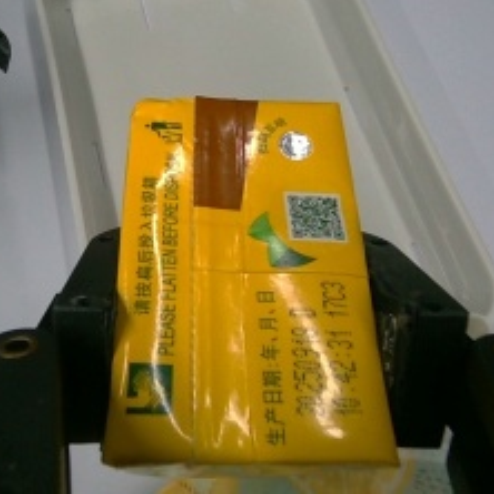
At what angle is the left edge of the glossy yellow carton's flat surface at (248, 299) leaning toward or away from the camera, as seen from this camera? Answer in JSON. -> {"direction": "toward", "degrees": 6}
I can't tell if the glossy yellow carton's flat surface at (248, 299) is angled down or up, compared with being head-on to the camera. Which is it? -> up
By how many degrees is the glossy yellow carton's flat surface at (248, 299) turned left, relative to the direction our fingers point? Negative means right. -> 1
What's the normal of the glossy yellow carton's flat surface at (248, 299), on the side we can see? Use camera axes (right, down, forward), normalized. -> x=0.10, y=-0.37, z=-0.92
